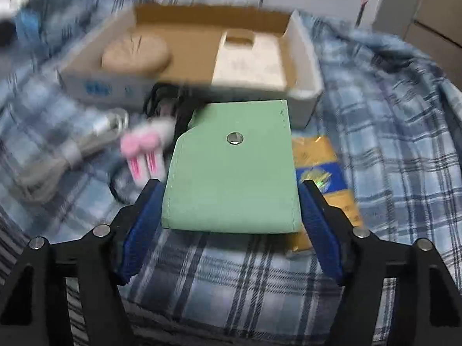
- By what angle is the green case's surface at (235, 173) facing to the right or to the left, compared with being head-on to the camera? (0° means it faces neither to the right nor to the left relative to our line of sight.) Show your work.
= Normal (right, down, forward): (-0.11, -0.60, -0.79)
Result: 7° left
